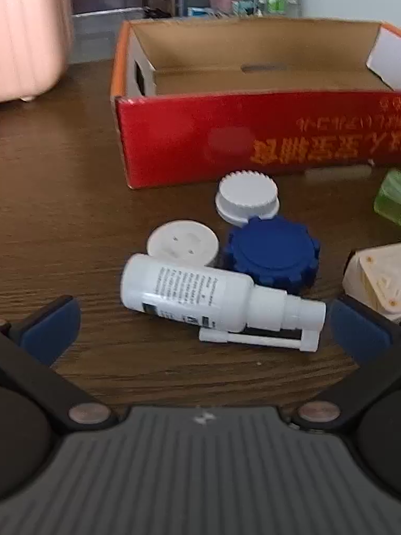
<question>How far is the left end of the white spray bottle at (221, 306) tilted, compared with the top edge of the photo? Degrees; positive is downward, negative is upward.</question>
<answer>-16</answer>
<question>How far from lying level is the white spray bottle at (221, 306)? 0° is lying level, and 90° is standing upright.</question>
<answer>11°</answer>
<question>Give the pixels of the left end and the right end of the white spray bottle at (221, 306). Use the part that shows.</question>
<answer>(121, 274) and (322, 333)</answer>
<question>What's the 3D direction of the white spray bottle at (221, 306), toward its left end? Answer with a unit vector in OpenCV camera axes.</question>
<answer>x=-0.96, y=-0.30, z=0.01</answer>
